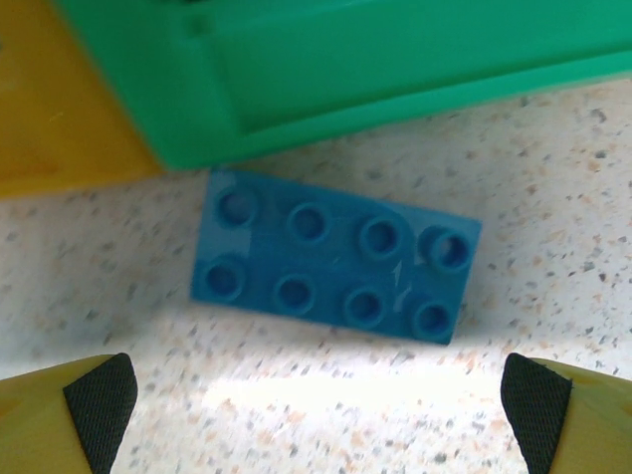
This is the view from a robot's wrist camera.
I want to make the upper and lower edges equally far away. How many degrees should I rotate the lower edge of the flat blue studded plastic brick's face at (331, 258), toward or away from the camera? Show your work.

Normal (right, down, forward): x=0.05, y=0.15, z=-0.99
Result: turn it toward the camera by 12°

